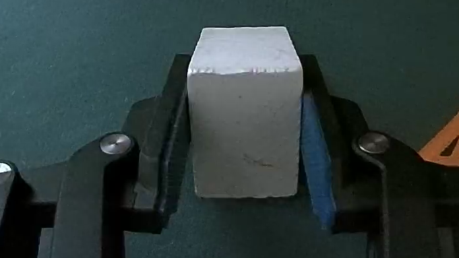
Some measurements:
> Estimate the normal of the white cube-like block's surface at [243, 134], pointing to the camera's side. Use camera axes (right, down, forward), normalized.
(-0.01, 0.46, -0.89)
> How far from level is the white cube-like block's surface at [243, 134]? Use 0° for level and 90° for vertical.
46°
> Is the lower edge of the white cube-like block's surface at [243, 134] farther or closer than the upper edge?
Farther
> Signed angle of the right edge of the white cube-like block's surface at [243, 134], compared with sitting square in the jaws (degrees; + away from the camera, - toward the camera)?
1
